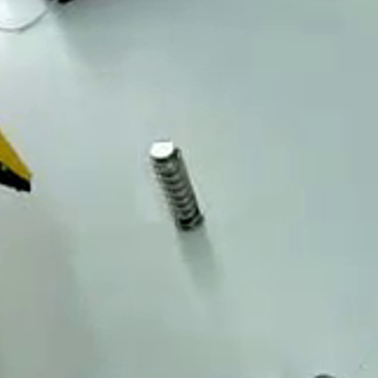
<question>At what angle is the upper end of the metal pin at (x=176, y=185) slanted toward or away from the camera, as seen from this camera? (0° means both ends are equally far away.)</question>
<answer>47° toward.</answer>
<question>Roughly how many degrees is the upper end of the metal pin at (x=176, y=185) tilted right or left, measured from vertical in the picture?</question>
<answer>22° left.</answer>
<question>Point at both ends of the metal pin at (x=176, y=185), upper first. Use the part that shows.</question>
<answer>(x=159, y=141) and (x=193, y=228)</answer>
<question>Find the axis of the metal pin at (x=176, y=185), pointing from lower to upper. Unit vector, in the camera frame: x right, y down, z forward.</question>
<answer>(-0.23, -0.63, -0.74)</answer>
